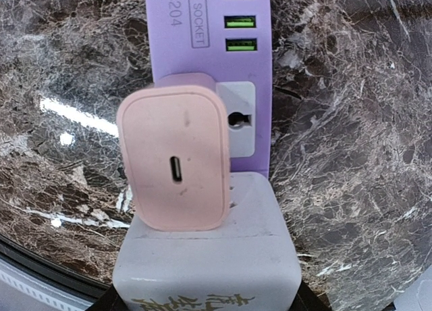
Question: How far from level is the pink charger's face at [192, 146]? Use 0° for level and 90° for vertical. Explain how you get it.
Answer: Normal (right, down, forward): (0.04, 0.41, -0.91)
Up: (0.06, 0.43, -0.90)
Result: 2°

